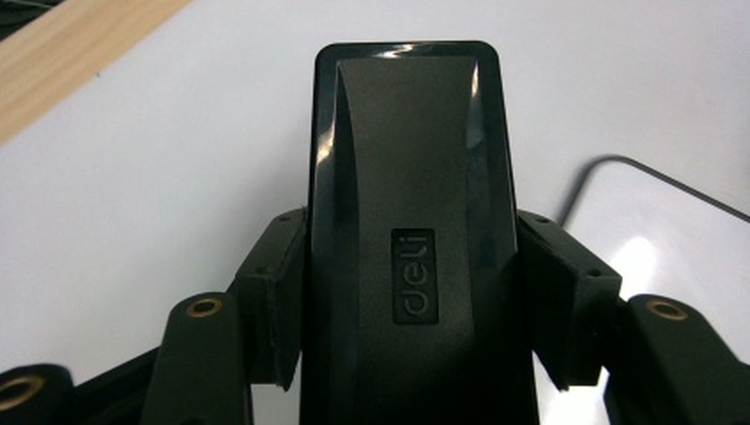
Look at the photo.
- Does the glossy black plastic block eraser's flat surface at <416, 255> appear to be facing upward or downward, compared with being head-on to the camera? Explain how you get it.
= Normal (right, down, forward): [0.00, -0.31, -0.95]
Result: upward
